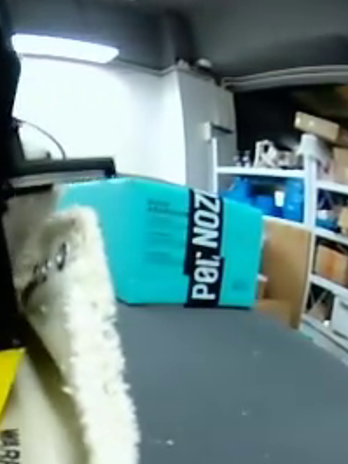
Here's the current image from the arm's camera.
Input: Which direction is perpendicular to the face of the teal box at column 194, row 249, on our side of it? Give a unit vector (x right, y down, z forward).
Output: x=0.59, y=0.10, z=-0.80
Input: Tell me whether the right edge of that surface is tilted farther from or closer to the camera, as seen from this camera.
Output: farther
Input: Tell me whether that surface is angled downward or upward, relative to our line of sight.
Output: down
